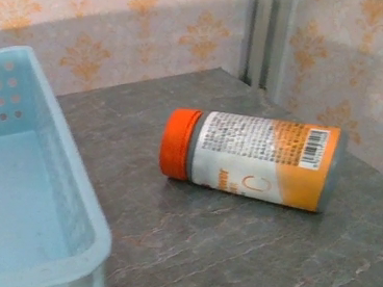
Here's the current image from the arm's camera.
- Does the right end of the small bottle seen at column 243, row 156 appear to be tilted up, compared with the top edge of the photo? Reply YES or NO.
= NO
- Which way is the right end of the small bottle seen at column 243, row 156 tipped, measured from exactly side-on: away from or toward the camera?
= Toward.
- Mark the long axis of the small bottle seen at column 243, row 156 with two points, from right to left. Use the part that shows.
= column 338, row 176 and column 161, row 139
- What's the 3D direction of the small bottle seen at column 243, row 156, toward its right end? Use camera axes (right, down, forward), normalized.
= (0.94, 0.22, -0.27)
